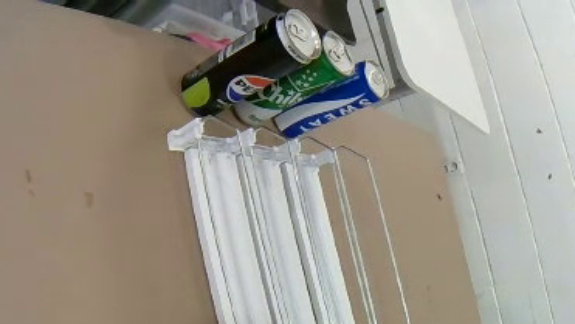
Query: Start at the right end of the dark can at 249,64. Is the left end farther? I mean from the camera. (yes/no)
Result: Yes
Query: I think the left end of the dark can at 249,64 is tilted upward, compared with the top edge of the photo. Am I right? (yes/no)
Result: No
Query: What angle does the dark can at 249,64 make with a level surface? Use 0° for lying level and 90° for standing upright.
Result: 88 degrees
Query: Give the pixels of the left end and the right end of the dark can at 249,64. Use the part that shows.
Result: 186,104 and 315,27
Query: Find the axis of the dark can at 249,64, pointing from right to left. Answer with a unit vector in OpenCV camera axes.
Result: (-0.77, 0.36, 0.52)
